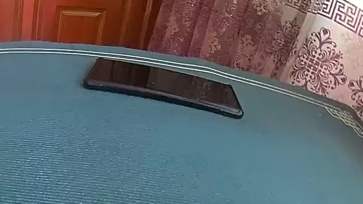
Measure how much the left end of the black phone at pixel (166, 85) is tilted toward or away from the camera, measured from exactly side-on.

toward by 4°

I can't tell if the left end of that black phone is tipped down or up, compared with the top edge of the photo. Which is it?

up

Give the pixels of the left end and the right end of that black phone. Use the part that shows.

(86, 69) and (245, 107)

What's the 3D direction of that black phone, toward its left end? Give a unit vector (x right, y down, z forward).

(-0.96, -0.24, -0.12)

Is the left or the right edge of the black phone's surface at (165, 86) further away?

right

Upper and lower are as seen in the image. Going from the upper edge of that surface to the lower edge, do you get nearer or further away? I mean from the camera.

nearer

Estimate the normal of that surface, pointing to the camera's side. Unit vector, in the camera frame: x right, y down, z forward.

(0.27, -0.86, -0.44)

